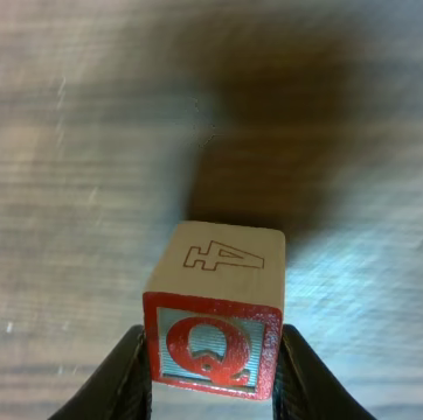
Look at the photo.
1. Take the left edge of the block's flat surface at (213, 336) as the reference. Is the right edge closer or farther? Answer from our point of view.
Closer.
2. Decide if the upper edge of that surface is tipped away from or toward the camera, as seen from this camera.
Toward.
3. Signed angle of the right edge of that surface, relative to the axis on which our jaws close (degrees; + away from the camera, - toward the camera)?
-10
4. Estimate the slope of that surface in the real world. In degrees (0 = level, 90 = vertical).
3 degrees.
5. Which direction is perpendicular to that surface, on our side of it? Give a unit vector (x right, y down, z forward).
x=-0.18, y=0.38, z=-0.91
